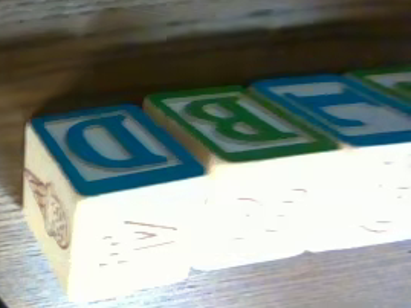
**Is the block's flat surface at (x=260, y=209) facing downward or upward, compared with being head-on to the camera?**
downward

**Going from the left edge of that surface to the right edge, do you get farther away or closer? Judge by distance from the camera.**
farther away

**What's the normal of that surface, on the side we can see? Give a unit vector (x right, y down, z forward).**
[0.54, 0.53, -0.65]

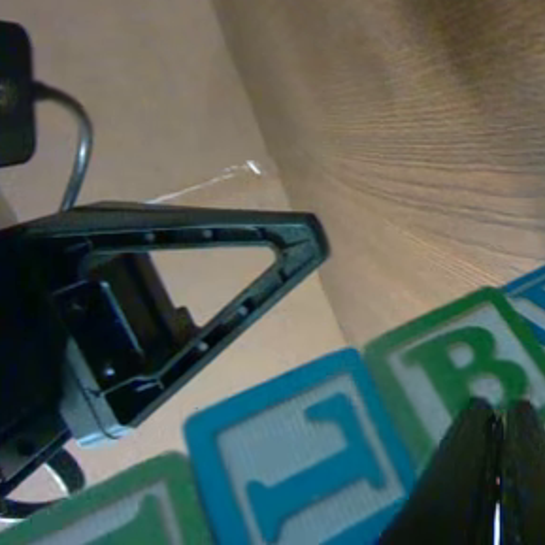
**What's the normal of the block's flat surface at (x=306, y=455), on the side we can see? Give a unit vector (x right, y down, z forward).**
[-0.09, -0.54, -0.84]

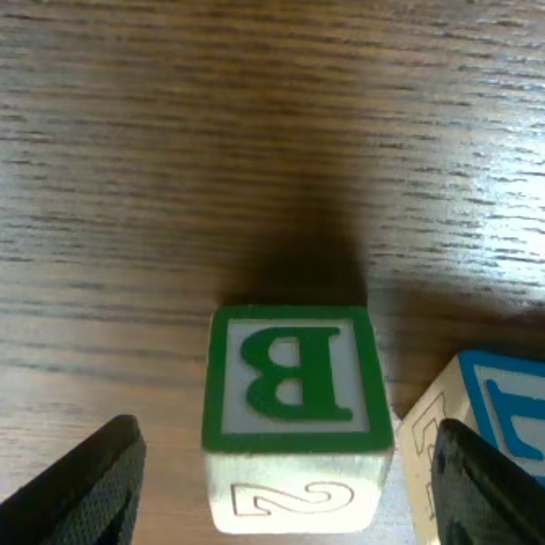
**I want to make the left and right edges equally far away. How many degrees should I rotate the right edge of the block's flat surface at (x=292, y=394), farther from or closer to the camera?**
turn it 3 deg closer to the camera

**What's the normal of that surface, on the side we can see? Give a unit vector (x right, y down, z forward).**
[0.01, -0.68, -0.73]

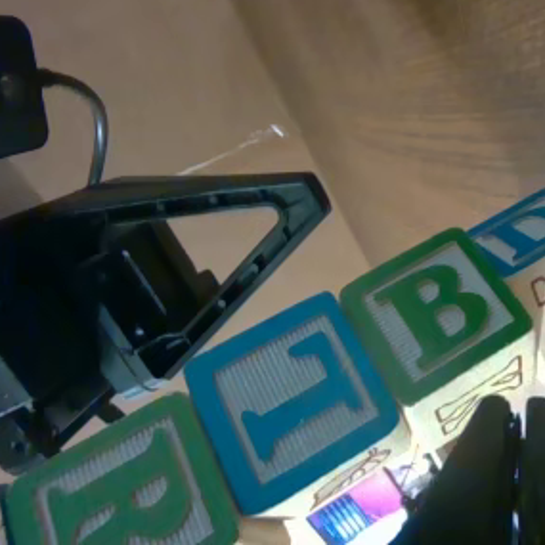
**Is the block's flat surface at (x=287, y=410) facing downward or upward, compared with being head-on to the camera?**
upward

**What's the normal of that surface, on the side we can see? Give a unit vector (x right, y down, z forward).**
[-0.24, -0.45, -0.86]

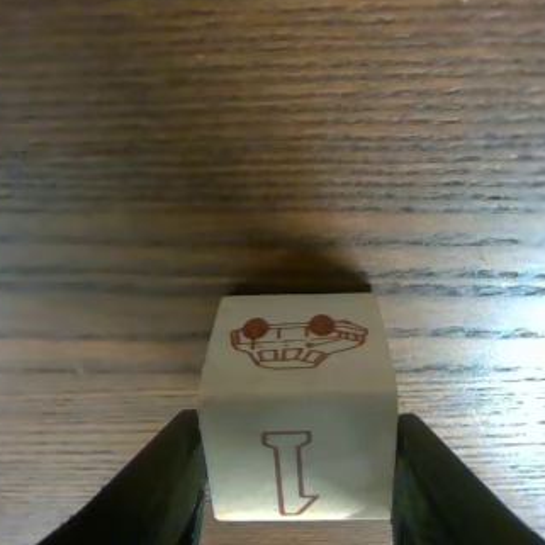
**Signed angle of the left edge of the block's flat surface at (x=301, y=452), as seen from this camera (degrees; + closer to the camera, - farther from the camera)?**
-1

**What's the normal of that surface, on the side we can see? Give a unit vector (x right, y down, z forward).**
[-0.06, 0.38, -0.92]

